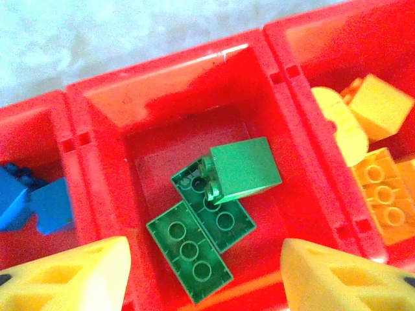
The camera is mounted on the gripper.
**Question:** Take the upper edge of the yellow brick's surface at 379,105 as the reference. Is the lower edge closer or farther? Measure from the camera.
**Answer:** Closer.

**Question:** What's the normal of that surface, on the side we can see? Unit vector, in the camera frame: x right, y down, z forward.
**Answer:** x=0.00, y=-0.20, z=-0.98

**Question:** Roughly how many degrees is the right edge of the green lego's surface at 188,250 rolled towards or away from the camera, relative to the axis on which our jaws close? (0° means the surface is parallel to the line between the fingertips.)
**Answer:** 1 deg towards.

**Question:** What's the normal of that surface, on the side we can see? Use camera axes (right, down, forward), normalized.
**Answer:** x=-0.01, y=-0.20, z=-0.98

